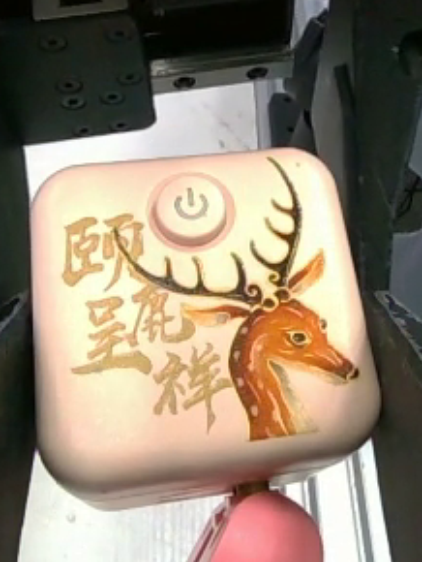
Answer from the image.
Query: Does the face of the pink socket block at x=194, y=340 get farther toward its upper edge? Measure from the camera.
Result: Yes.
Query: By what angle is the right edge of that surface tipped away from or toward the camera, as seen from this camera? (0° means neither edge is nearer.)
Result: Away by 1°.
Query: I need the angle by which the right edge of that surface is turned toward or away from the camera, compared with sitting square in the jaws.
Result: Away by 5°.
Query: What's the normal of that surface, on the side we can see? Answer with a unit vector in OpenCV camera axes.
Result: (0.05, -0.31, -0.95)
